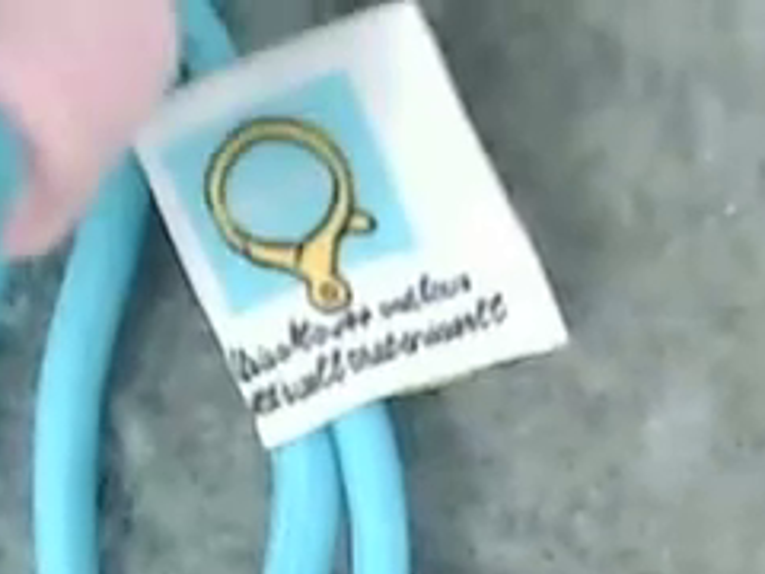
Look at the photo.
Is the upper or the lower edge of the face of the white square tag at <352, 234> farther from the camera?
the upper edge
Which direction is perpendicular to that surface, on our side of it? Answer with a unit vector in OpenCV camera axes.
[-0.04, -0.16, -0.99]
